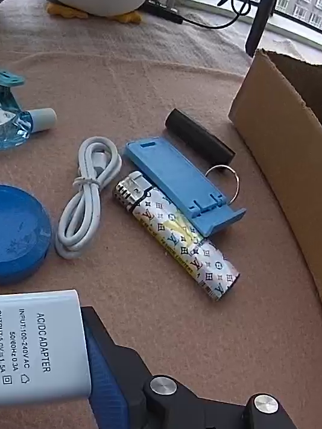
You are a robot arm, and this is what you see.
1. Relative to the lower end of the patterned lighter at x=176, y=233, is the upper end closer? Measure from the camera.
no
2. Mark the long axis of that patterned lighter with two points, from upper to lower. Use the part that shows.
x=121, y=179 and x=228, y=290
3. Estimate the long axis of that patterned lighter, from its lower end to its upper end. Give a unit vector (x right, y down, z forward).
(-0.71, -0.68, 0.20)
